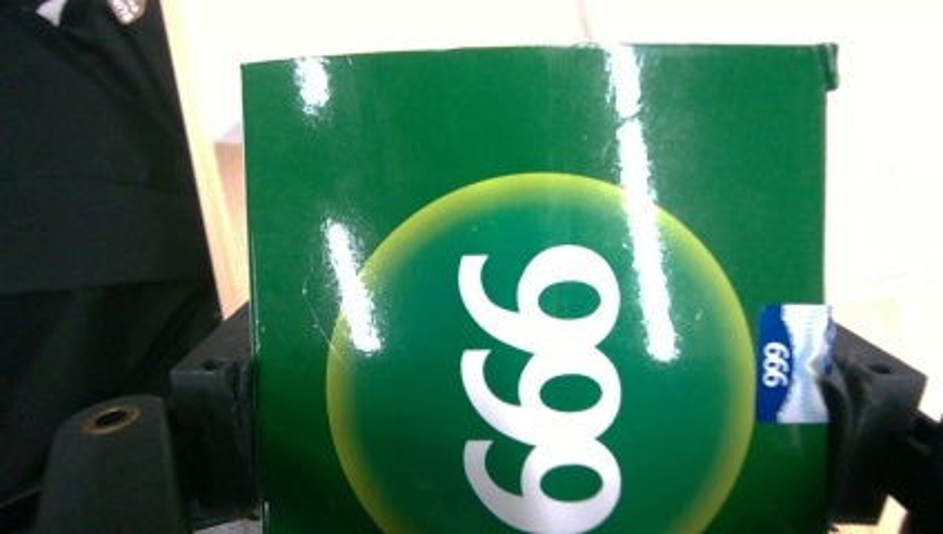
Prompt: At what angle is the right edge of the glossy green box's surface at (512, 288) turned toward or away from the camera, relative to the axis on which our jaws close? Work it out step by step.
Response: Normal (right, down, forward): [-0.03, 0.07, -1.00]
Line between the fingertips: [1.00, 0.01, 0.01]
Result: Toward the camera by 2 deg

